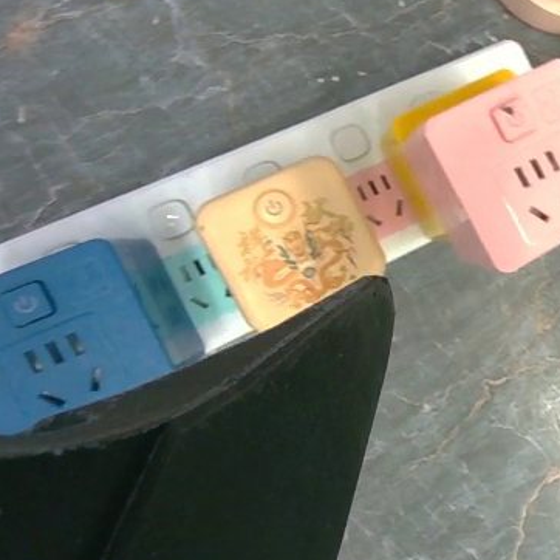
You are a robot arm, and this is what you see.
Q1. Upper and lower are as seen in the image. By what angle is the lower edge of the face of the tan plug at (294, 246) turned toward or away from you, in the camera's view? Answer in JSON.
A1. {"direction": "away", "degrees": 1}

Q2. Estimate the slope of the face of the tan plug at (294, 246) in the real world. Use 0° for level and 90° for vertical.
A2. 2 deg

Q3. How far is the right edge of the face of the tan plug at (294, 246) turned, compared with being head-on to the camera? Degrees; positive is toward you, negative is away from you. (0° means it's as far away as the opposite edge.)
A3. 2

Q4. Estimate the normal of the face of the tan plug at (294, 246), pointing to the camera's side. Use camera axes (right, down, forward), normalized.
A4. [-0.05, 0.07, -1.00]

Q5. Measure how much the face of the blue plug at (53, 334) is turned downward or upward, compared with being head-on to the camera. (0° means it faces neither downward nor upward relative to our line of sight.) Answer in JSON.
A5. {"direction": "down", "degrees": 5}

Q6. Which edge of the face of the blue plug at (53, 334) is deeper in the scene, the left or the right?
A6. The left edge

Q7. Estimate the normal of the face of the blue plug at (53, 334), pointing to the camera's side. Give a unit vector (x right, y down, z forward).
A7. [-0.08, 0.03, -1.00]

